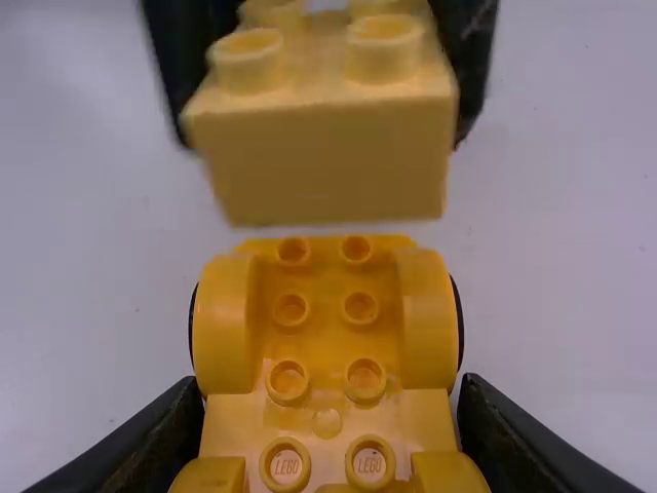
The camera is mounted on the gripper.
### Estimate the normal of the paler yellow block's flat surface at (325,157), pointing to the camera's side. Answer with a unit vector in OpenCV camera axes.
x=-0.04, y=0.65, z=-0.76

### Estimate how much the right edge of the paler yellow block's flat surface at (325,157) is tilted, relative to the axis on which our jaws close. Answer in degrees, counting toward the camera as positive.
2

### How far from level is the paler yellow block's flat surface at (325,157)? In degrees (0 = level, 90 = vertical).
76°

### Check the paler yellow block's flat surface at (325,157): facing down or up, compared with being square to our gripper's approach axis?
down

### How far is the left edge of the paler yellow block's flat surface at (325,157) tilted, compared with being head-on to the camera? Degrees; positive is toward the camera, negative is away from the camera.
-3

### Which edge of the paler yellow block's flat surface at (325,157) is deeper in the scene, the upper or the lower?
lower

